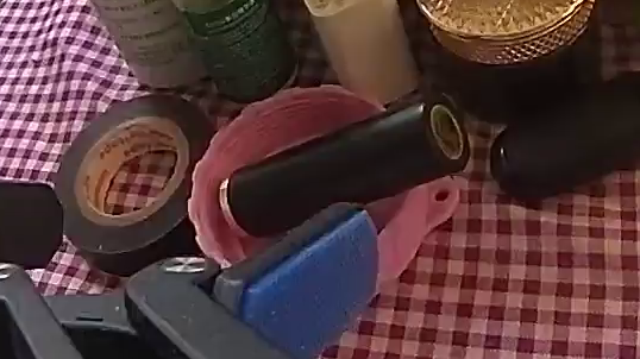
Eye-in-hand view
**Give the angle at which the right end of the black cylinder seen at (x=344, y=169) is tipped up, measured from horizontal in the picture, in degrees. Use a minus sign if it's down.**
21

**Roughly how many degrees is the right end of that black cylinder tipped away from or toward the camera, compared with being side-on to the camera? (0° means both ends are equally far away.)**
35 deg toward.

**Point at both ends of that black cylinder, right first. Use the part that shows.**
(x=463, y=122) and (x=225, y=215)

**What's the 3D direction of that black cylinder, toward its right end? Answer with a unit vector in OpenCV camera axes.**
[0.75, -0.30, -0.59]

